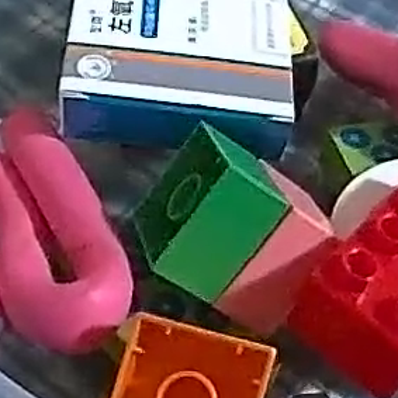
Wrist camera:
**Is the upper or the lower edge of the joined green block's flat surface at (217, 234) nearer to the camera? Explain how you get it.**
Normal (right, down, forward): x=0.21, y=0.38, z=-0.90
Result: The upper edge

